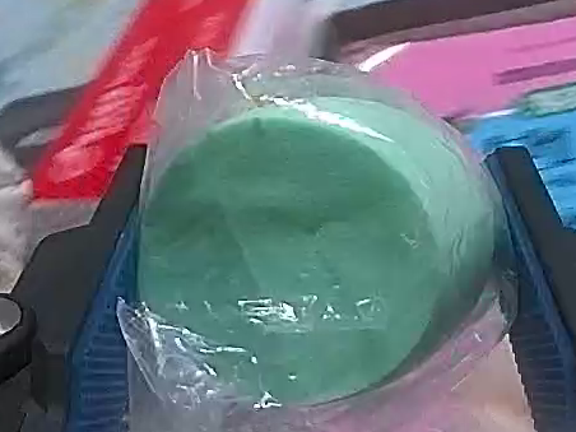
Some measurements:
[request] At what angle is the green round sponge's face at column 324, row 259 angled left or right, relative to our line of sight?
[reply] 13 degrees left.
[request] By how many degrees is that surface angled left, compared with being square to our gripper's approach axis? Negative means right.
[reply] 15
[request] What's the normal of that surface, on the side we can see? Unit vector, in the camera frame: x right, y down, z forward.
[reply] x=-0.27, y=-0.02, z=-0.96
